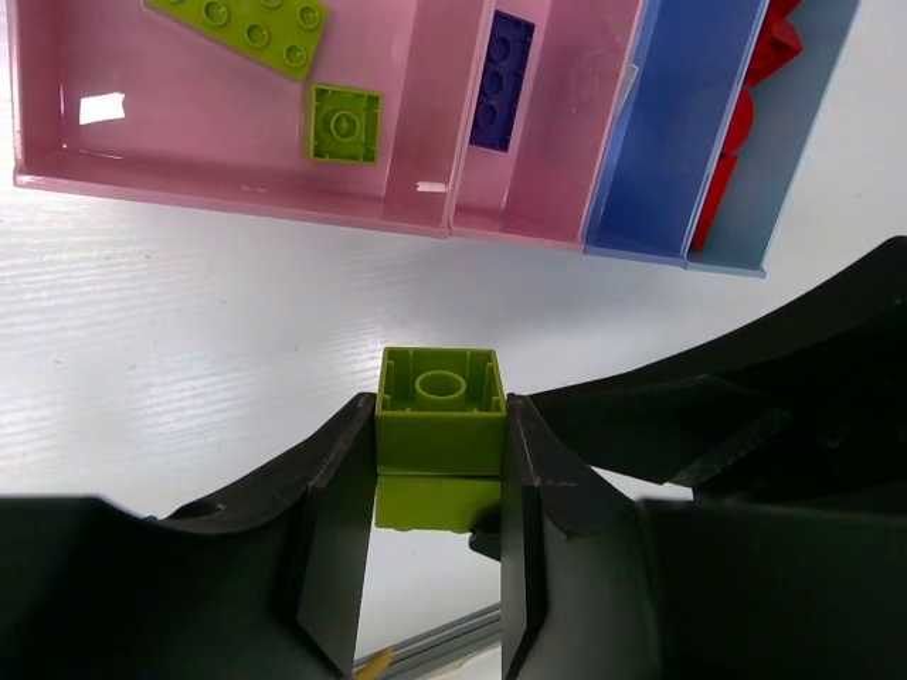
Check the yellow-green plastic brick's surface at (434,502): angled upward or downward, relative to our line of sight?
down

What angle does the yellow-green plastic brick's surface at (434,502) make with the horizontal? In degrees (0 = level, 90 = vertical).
27 deg

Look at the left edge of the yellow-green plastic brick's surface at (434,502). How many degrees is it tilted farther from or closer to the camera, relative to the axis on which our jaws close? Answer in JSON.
{"direction": "closer", "degrees": 1}

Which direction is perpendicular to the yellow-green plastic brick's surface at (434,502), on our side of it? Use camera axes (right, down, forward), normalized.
(0.01, 0.53, -0.85)

